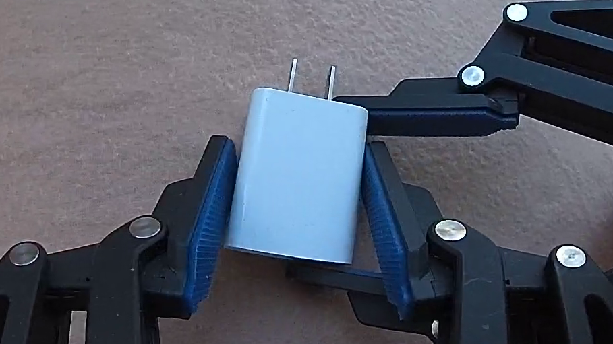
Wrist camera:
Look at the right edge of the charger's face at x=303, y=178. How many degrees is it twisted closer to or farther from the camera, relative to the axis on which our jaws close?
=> 7° farther from the camera.
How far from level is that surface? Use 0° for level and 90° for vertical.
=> 4°.
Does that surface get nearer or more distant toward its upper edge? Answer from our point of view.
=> More distant.
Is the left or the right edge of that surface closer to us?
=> The left edge.
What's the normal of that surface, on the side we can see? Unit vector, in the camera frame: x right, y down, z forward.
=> (0.16, -0.22, -0.96)
